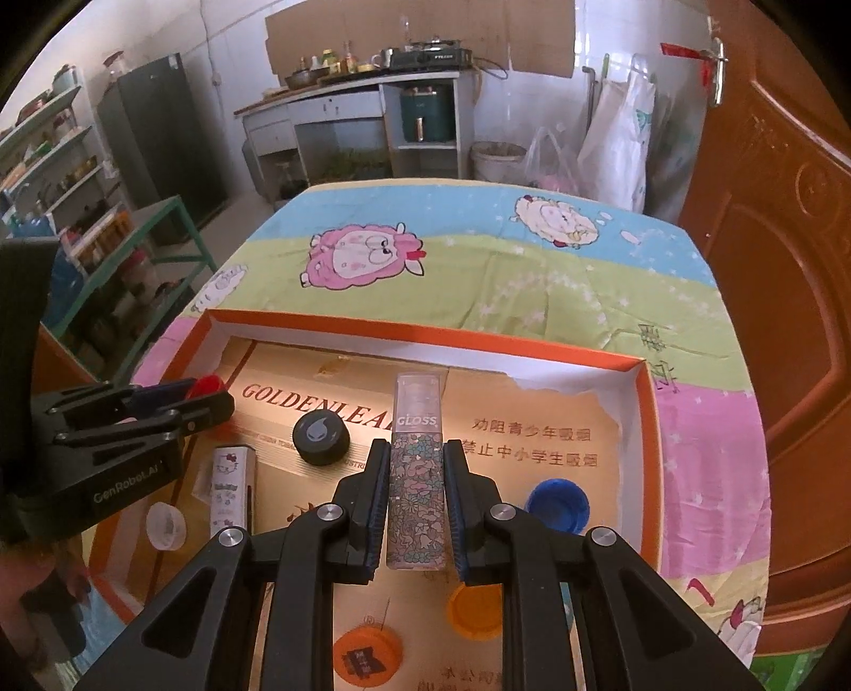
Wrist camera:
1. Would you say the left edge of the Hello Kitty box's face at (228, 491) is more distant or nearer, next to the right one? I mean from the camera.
more distant
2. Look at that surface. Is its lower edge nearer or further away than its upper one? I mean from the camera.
nearer
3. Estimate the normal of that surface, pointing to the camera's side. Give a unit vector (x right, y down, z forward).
x=-0.09, y=-0.55, z=-0.83
